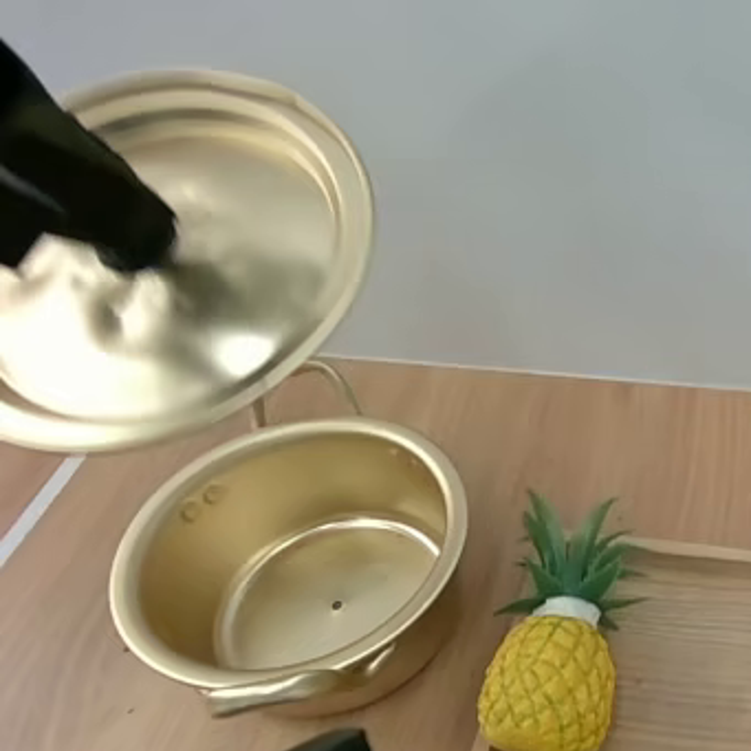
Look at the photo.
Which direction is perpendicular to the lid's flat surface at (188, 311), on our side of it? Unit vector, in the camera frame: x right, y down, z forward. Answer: (-0.17, -0.43, -0.89)
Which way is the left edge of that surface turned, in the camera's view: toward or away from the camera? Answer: away
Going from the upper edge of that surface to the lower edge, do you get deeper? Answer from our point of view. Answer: no
